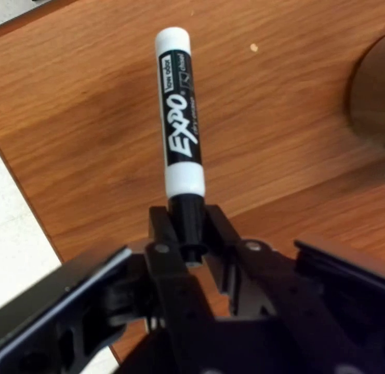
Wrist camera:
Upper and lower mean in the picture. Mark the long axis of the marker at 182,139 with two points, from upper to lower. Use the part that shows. 174,27 and 190,244
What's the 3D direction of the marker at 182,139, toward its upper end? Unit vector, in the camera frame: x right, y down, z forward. (-0.07, -0.94, 0.34)
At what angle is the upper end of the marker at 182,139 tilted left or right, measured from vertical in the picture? 4 degrees left
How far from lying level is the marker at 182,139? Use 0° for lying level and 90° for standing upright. 42 degrees
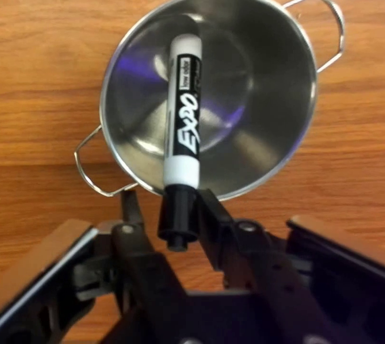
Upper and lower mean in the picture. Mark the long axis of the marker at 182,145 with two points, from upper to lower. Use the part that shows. 188,33 and 177,250
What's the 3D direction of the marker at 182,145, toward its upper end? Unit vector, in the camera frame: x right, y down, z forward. (0.03, -0.93, 0.37)
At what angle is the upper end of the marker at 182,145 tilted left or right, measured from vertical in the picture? 3 degrees right
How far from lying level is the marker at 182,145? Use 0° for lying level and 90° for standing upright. 39 degrees
